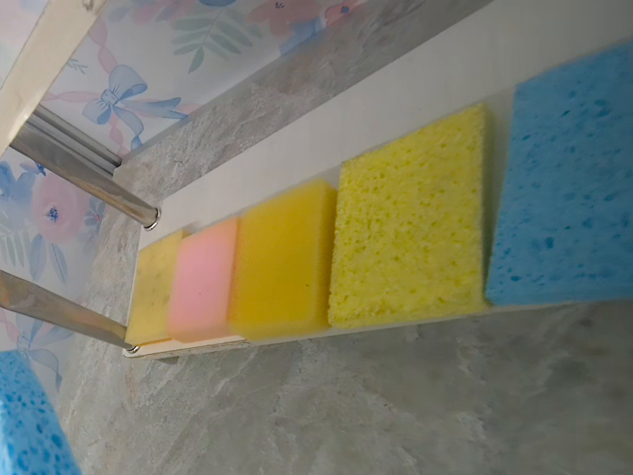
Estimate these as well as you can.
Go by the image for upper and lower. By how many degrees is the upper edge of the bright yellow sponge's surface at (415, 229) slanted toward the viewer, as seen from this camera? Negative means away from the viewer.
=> -27
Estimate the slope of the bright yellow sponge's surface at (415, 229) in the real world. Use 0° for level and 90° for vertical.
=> 1°
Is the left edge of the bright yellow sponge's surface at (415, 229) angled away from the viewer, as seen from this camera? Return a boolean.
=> true
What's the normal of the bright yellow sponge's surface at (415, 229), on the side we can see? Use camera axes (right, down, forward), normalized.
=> x=-0.49, y=-0.42, z=-0.77
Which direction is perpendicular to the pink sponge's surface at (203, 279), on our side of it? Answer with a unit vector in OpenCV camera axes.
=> x=-0.50, y=-0.41, z=-0.76
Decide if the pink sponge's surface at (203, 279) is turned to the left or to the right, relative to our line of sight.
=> left
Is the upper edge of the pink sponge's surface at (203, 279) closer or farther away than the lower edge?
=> farther away
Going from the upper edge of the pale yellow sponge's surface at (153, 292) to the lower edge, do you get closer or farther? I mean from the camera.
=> closer
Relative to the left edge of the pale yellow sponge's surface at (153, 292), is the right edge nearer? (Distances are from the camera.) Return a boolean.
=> true
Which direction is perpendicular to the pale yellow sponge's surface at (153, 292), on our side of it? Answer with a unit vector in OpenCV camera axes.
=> x=-0.49, y=-0.44, z=-0.76
